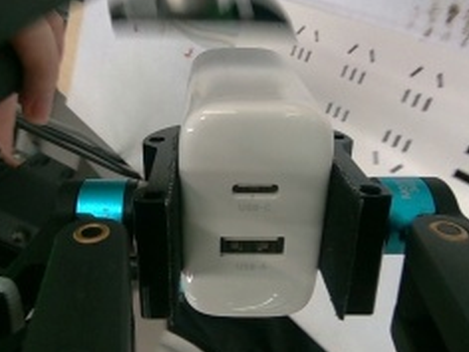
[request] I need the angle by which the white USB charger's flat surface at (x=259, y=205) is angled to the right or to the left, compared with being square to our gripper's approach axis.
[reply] 1° left.
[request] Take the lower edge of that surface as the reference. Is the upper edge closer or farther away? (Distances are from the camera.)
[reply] Closer.
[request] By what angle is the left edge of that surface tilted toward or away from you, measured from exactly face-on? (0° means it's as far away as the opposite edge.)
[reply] 7° toward.
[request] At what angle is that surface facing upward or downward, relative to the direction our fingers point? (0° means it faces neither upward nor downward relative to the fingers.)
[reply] 1° down.
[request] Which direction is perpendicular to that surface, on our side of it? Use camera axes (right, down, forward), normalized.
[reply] (0.06, 0.40, -0.91)
